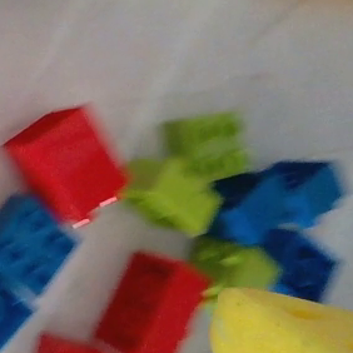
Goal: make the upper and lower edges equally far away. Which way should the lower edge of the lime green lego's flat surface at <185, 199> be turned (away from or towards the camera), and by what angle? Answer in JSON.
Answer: {"turn": "towards", "degrees": 4}
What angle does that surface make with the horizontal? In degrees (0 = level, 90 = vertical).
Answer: 0°
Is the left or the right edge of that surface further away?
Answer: right
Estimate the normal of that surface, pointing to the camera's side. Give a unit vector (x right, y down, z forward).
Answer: [0.65, 0.01, -0.76]
